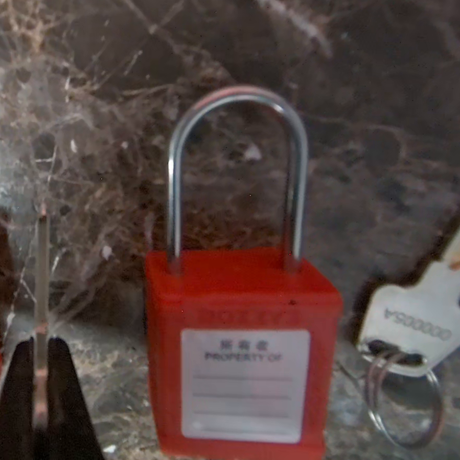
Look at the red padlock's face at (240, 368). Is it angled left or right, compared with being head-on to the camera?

Right.

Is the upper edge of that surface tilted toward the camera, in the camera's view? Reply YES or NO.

YES

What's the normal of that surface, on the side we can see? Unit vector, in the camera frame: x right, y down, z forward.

[0.30, 0.43, -0.85]

